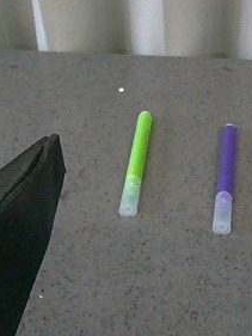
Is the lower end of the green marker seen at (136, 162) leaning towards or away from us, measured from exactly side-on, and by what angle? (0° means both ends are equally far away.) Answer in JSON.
{"direction": "towards", "degrees": 41}

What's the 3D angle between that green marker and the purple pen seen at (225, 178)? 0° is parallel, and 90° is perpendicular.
5°

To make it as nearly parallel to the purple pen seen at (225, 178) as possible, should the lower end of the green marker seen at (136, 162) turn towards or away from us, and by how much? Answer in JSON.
{"turn": "towards", "degrees": 2}

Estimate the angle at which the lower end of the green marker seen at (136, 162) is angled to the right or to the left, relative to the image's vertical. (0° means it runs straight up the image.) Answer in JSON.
{"direction": "left", "degrees": 11}

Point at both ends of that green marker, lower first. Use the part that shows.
(126, 216) and (146, 111)

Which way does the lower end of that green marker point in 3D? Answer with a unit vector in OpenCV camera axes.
x=-0.15, y=0.75, z=-0.64

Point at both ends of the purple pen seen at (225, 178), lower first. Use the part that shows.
(221, 234) and (229, 124)

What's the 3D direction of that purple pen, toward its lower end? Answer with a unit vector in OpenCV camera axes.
x=-0.22, y=0.71, z=-0.67

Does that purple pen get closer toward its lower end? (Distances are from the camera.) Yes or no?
yes

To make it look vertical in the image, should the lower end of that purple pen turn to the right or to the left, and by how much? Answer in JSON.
{"turn": "right", "degrees": 4}

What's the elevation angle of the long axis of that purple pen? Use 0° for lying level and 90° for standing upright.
1°

